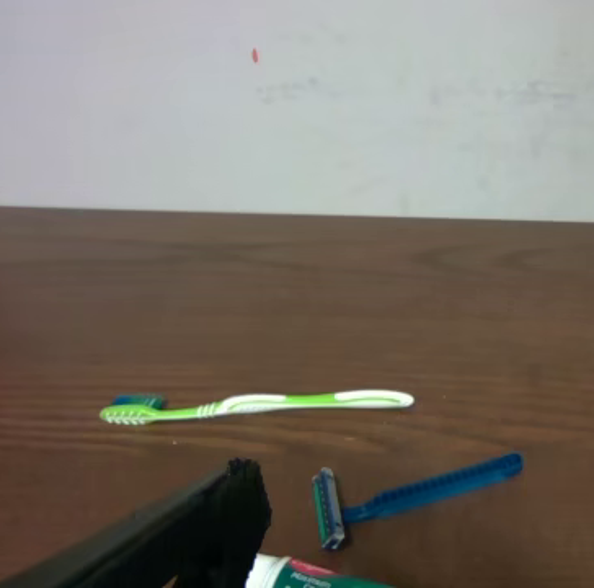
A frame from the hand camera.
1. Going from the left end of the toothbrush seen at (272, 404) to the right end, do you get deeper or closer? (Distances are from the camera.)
Closer.
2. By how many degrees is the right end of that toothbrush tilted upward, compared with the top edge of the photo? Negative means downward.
4
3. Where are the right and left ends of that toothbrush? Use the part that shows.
(413, 395) and (100, 414)
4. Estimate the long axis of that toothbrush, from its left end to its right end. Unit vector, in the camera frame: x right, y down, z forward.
(0.98, -0.03, -0.20)
